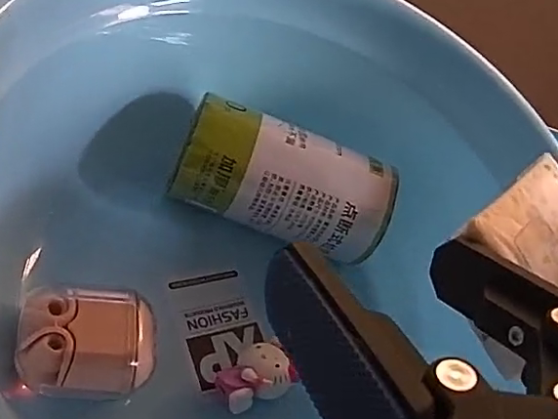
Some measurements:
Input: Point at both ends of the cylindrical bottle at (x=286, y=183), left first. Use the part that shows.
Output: (x=183, y=143) and (x=389, y=224)
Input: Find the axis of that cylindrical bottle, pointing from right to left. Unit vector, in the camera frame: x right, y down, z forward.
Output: (-0.91, -0.36, -0.19)
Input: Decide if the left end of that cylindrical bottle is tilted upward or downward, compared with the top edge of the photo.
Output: Up
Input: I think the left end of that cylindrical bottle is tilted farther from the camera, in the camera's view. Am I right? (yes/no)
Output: No
